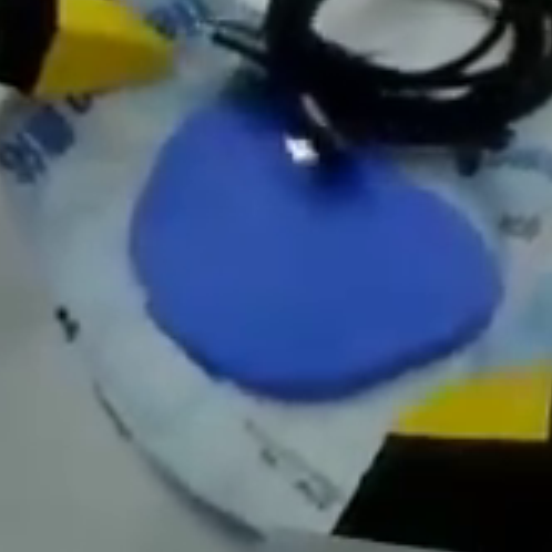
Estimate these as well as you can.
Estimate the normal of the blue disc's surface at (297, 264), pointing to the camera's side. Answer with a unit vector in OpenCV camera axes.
x=-0.37, y=-0.44, z=-0.82
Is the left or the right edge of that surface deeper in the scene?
left
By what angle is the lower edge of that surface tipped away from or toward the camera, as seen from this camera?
29 deg toward
